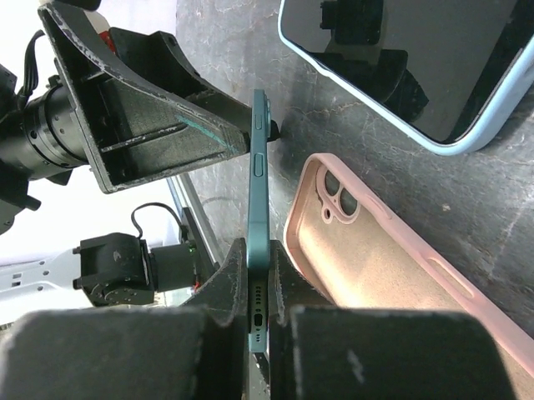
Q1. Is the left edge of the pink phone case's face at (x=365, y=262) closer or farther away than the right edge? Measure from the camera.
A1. farther away

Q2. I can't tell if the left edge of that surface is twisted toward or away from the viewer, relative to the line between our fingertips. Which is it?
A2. away from the viewer

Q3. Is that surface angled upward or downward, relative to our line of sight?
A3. downward

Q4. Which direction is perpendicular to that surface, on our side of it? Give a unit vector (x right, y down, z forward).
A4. x=-0.89, y=0.10, z=-0.44

